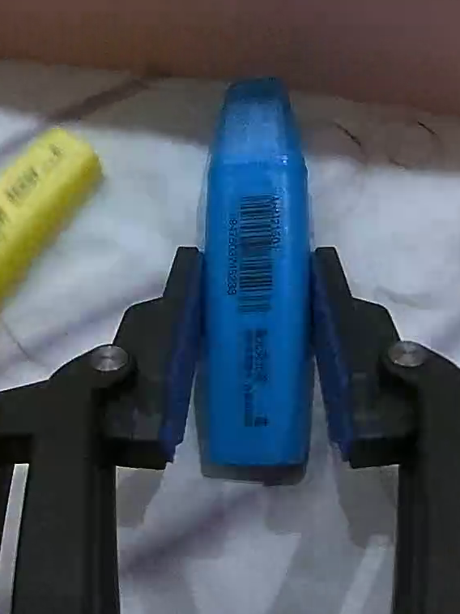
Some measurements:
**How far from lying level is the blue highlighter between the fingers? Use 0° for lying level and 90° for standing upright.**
4 degrees.

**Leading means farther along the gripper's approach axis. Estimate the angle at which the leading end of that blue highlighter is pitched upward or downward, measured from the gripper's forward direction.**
Up by 42 degrees.

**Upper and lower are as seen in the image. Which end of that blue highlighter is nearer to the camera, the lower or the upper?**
Lower.

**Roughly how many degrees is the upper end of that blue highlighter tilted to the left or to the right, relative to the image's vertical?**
Right by 1 degree.

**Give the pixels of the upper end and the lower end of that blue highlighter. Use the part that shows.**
x=258, y=78 and x=254, y=468

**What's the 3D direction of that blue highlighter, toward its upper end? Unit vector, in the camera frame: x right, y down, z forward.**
[0.03, -0.97, 0.23]

